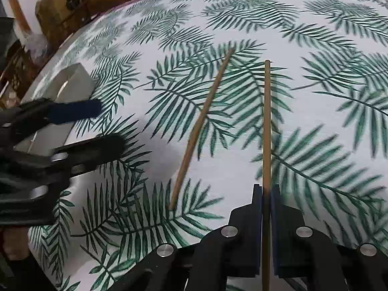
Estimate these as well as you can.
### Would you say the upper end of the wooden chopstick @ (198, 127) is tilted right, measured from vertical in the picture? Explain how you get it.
Ends: upper (232, 47); lower (171, 210)
Result: Yes.

